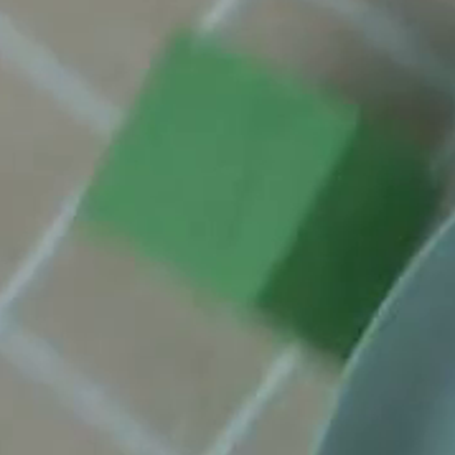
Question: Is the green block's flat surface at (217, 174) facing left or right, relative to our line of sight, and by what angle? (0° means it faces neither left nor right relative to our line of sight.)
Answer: 27° left

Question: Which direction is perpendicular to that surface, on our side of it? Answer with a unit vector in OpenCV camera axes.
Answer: x=-0.44, y=-0.28, z=-0.85

